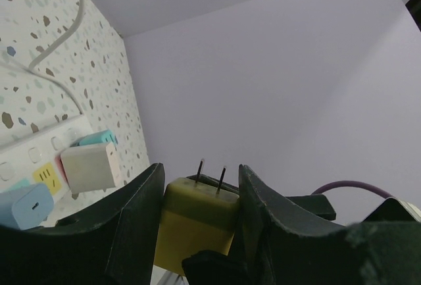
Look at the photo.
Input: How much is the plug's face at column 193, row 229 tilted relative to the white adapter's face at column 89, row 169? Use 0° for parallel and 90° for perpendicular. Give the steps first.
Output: Normal (right, down, forward): (-0.11, 0.10, -0.99)
Other normal: (0.04, 0.29, -0.96)
Result: 14 deg
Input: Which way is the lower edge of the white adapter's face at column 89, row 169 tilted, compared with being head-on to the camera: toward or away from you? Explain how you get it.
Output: Normal (right, down, forward): (0.04, 0.29, -0.96)
Result: away
